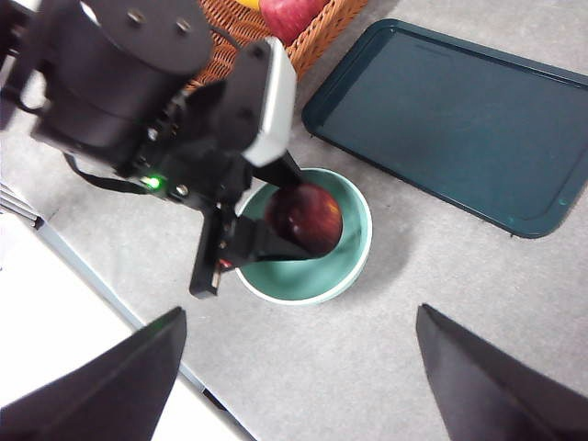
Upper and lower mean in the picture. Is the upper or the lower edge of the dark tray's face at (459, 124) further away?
upper
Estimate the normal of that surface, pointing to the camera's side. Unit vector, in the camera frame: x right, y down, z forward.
x=-0.31, y=-0.41, z=-0.86
